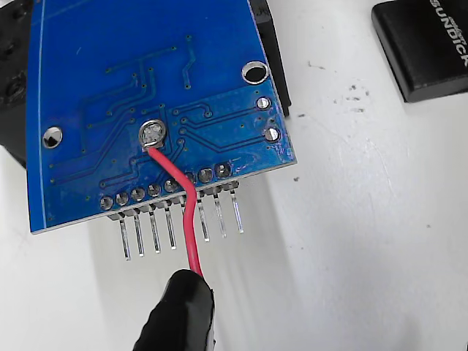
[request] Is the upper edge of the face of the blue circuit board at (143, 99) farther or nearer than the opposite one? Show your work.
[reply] Normal (right, down, forward): [-0.19, -0.35, -0.92]
Result: Farther
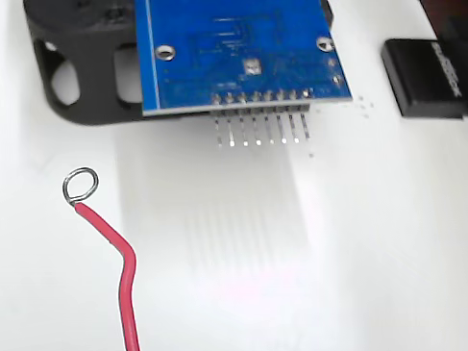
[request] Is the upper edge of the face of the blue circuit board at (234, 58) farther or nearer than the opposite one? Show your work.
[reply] Normal (right, down, forward): [0.08, -0.53, -0.85]
Result: Farther
